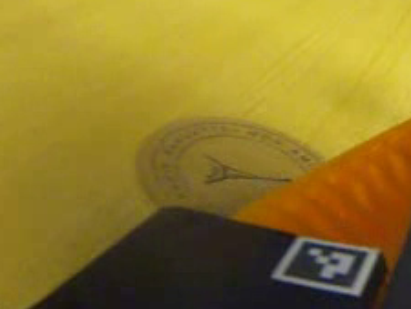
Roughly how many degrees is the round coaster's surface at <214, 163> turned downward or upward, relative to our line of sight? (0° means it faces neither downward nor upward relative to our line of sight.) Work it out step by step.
Normal (right, down, forward): x=0.13, y=-0.66, z=-0.74
Result: Upward by 41°.
